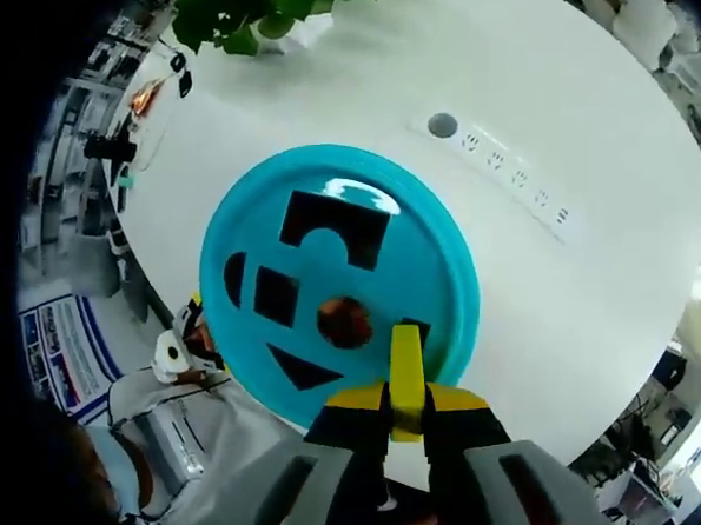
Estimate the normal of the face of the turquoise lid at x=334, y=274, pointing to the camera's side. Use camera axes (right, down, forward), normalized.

x=-0.27, y=0.18, z=-0.95

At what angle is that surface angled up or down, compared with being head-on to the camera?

down by 14°

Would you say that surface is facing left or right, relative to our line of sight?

left

